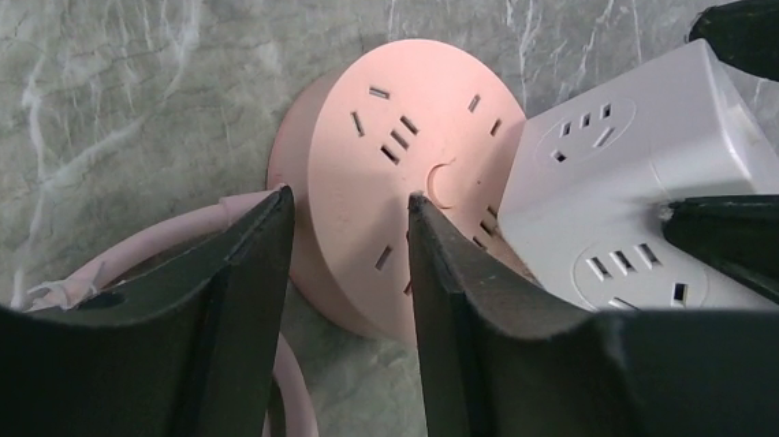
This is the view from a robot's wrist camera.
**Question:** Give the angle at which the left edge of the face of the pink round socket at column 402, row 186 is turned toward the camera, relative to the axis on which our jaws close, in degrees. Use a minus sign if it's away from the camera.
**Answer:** 31

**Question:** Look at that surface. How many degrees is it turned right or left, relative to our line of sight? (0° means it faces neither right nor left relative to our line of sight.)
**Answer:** 35 degrees right

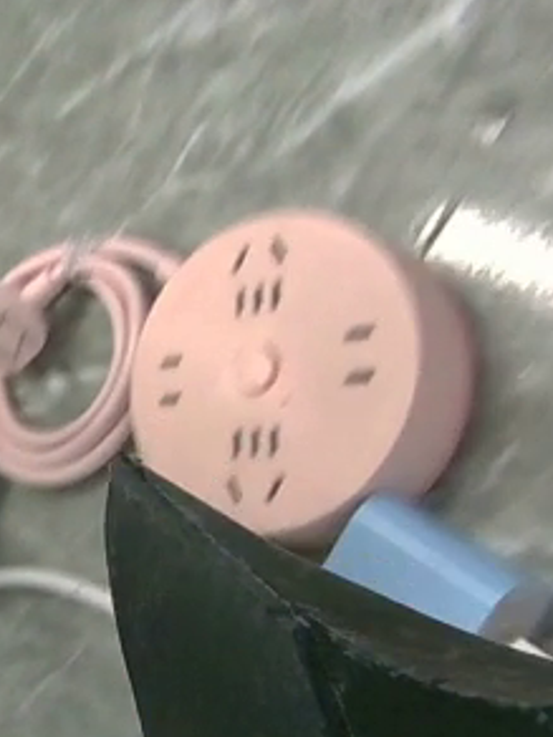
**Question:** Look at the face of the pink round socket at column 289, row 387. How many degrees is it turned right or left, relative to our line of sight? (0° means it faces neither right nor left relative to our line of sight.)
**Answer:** 34 degrees left

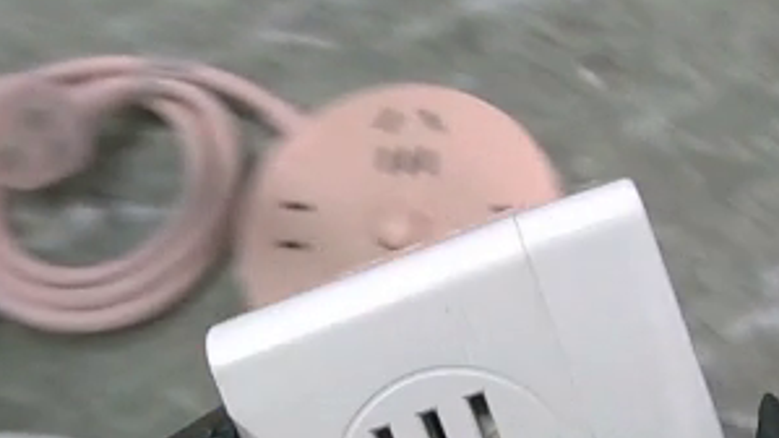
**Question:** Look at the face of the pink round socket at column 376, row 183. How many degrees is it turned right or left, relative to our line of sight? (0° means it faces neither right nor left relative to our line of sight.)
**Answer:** 13 degrees left

